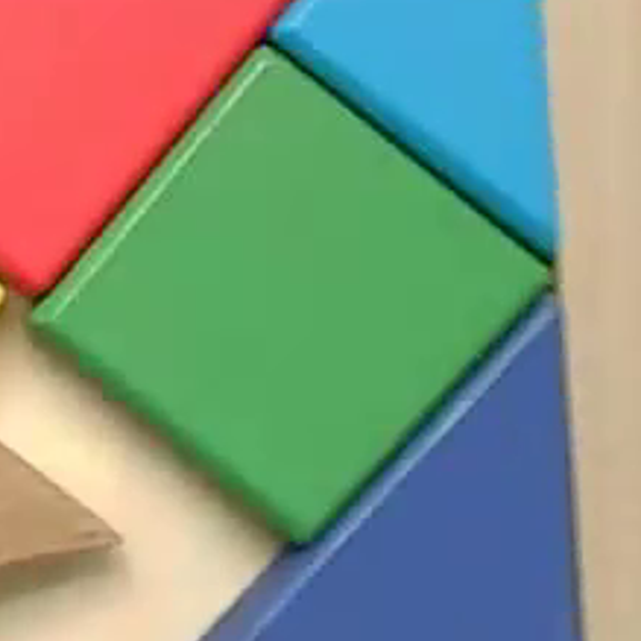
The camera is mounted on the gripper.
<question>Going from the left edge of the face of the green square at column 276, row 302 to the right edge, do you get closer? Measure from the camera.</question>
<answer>nope</answer>
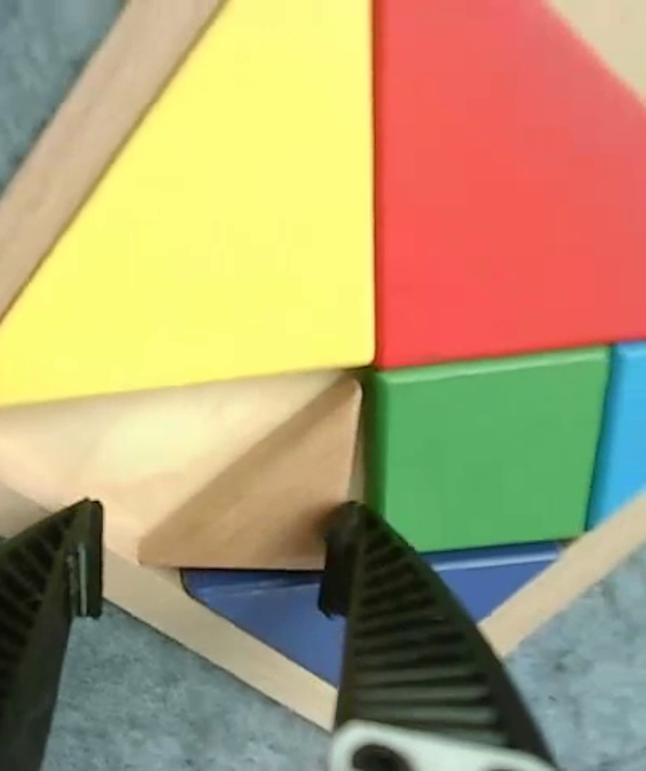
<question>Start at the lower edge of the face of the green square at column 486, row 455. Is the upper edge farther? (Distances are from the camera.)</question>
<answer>nope</answer>
